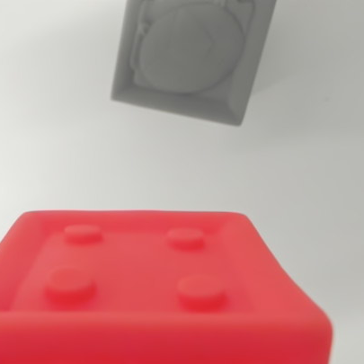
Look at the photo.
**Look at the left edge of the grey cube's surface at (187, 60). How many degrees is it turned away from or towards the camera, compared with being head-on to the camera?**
Towards the camera by 3 degrees

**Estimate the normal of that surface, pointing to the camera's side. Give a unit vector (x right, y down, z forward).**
(0.05, 0.23, -0.97)

